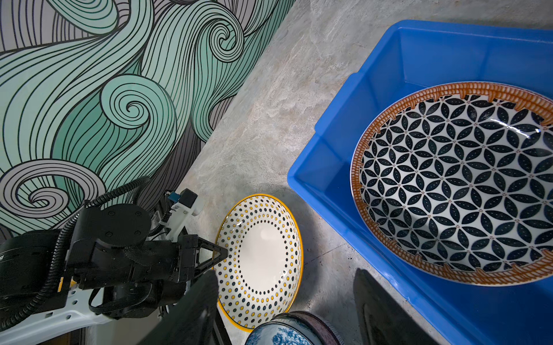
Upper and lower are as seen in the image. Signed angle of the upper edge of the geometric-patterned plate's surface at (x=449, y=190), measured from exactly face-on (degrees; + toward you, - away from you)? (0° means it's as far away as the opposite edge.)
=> -13
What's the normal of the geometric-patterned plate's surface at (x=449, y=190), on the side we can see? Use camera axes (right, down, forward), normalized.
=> (-0.54, -0.29, -0.79)
